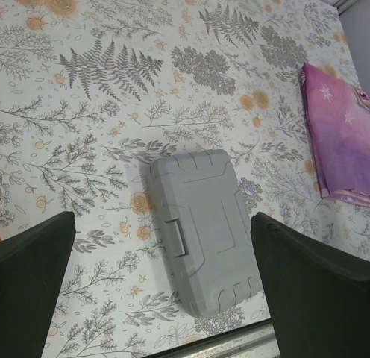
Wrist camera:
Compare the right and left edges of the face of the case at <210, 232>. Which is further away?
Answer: Right
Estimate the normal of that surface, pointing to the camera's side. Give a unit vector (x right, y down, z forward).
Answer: x=0.49, y=-0.26, z=-0.83
